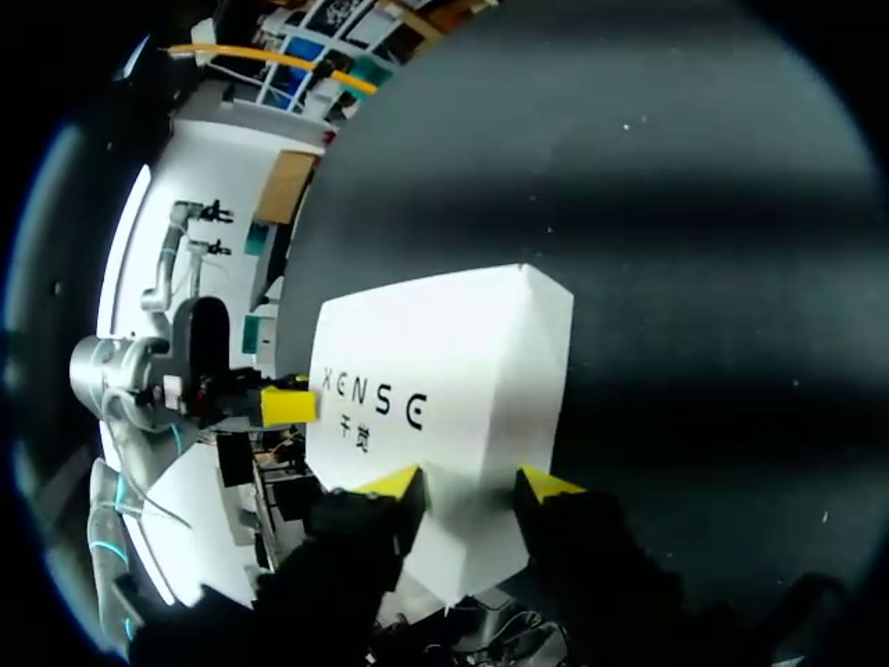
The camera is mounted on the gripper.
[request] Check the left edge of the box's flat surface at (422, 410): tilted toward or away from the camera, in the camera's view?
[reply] Away
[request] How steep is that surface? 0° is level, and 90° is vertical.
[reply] 3°
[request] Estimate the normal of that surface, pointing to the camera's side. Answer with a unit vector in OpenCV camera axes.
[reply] x=-0.72, y=-0.16, z=-0.67
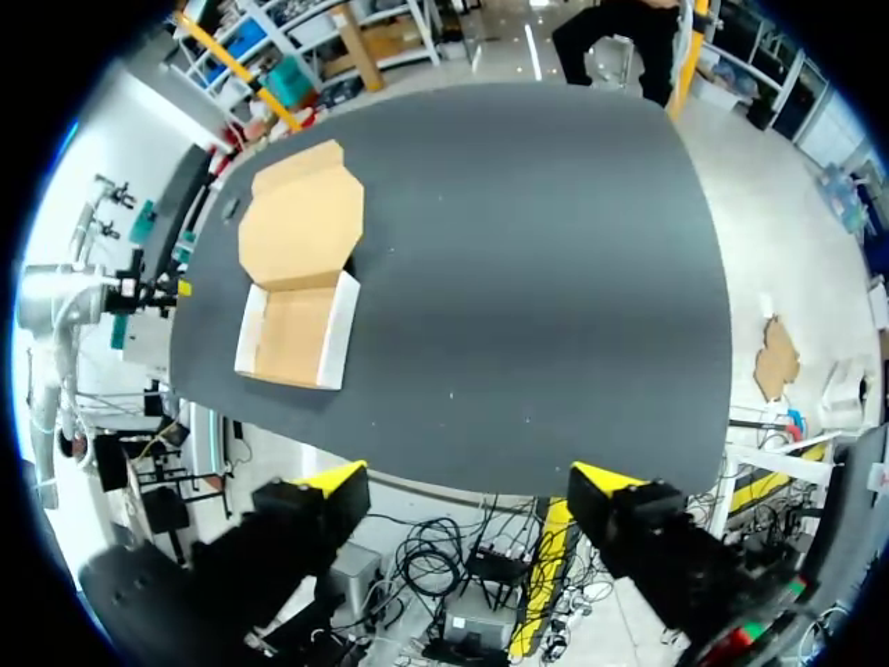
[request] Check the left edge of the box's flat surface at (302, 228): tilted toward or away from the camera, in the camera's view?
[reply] Away
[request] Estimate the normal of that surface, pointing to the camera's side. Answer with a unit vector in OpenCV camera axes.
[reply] x=-0.29, y=0.24, z=-0.93
